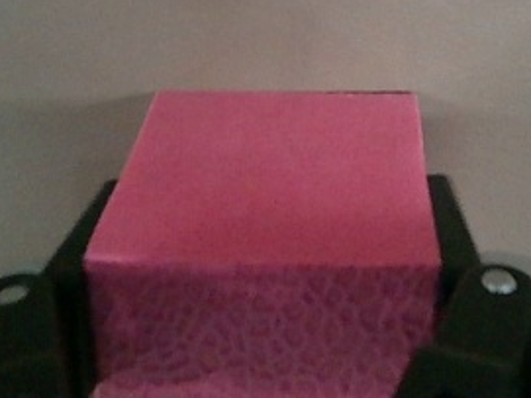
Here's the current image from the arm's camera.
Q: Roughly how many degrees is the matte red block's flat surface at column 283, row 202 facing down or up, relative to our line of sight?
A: 53 degrees up
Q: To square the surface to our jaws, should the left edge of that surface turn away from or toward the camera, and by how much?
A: Turn it 1 degree away from the camera
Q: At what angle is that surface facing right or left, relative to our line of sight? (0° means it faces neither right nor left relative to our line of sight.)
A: 1 degree left
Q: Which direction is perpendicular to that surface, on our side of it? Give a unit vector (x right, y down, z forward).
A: x=-0.02, y=-0.80, z=-0.60
